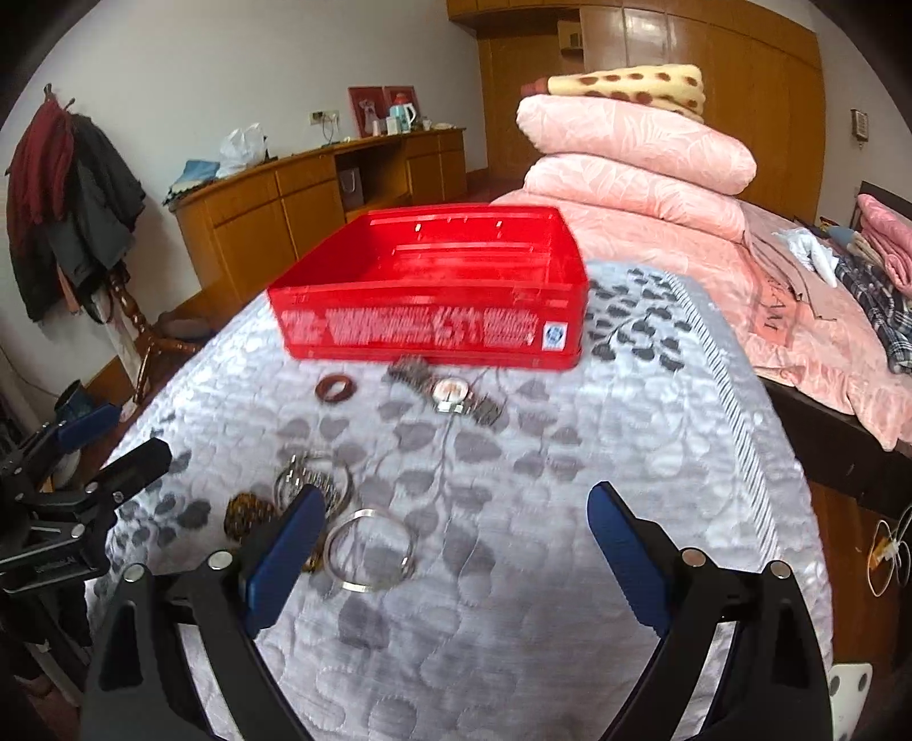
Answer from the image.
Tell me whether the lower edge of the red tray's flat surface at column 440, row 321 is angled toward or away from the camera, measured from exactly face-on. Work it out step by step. Normal (right, down, forward): x=-0.16, y=0.62, z=-0.76
Result: Away from the camera.
